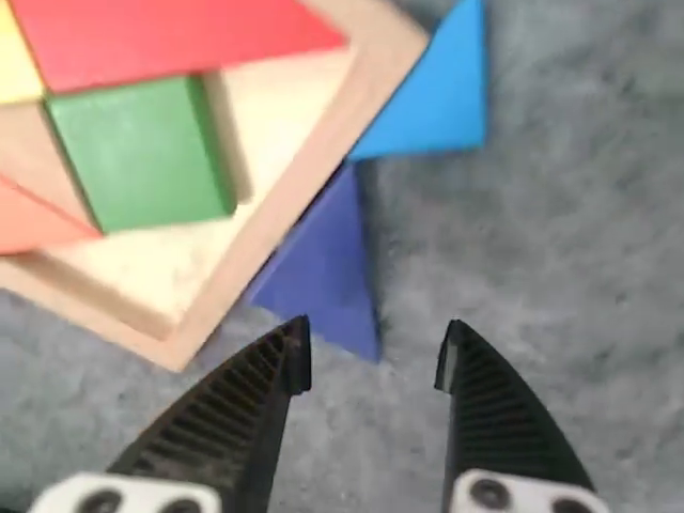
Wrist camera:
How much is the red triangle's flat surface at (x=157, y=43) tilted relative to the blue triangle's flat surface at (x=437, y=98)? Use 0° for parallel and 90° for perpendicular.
4 degrees
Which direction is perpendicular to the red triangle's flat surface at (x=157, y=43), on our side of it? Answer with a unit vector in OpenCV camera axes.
x=-0.02, y=0.46, z=-0.89
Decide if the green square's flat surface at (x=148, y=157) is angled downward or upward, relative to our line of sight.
Downward
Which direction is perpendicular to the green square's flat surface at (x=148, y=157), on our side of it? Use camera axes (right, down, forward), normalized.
x=-0.03, y=0.49, z=-0.87
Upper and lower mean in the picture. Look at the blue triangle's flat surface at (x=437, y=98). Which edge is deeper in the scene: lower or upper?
The lower edge
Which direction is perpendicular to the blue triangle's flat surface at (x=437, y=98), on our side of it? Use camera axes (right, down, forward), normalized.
x=-0.08, y=0.48, z=-0.87
